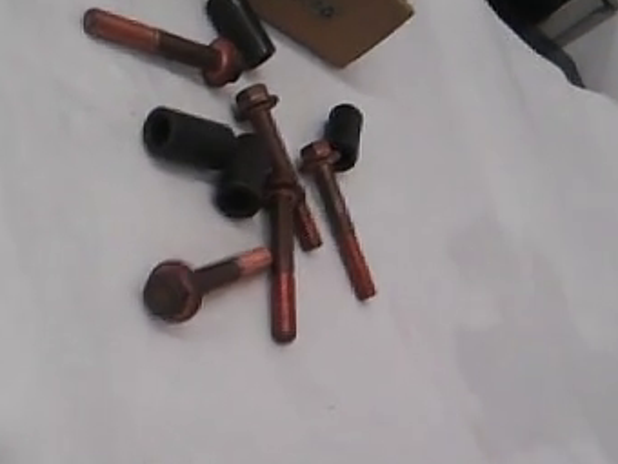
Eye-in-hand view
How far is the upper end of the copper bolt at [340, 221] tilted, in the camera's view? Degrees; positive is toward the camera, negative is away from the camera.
-11
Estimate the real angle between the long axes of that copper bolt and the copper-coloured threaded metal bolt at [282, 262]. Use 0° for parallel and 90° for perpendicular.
27 deg
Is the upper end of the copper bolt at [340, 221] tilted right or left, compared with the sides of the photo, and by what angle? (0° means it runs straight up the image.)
20 deg left
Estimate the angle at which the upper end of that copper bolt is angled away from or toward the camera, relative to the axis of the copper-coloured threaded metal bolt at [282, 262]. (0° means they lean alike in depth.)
23 deg toward the camera
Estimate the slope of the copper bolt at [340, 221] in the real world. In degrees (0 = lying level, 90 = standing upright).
5 deg
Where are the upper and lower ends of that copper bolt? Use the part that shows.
[312, 142] and [367, 298]
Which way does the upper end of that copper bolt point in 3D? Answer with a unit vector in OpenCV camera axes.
x=-0.33, y=-0.92, z=0.20
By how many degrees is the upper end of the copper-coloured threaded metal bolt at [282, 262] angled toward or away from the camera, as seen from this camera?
32 deg away from the camera
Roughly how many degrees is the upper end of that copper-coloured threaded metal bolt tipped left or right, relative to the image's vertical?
1 deg left
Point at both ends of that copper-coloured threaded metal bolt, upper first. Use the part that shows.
[281, 180] and [284, 343]
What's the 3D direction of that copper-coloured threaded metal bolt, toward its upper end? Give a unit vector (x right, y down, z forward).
x=-0.03, y=-0.83, z=0.55
